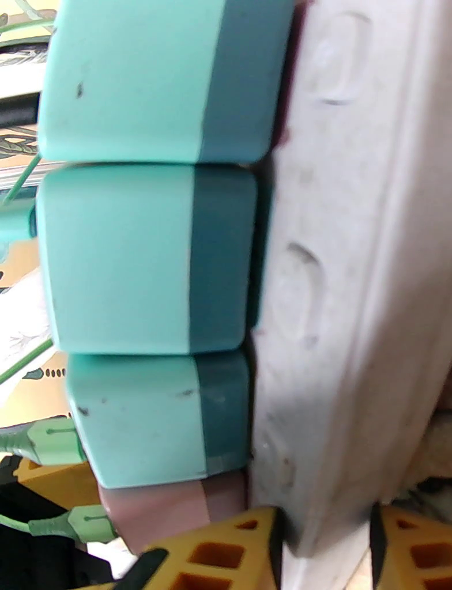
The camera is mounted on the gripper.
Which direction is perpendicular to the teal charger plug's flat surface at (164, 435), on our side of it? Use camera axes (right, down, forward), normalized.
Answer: x=0.21, y=0.42, z=-0.88
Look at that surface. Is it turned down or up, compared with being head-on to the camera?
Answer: Down.
